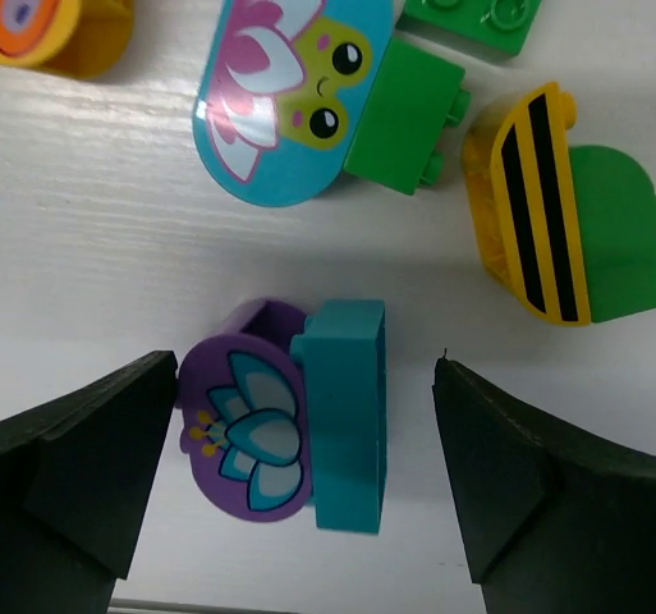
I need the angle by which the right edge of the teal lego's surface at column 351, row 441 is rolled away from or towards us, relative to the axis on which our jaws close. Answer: Towards us by 5°
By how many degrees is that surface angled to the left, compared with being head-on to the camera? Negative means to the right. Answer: 3
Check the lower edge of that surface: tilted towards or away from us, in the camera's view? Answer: Away from us
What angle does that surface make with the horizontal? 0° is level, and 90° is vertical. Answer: 4°
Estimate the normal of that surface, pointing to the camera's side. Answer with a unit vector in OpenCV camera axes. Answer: [-0.08, 0.29, -0.95]
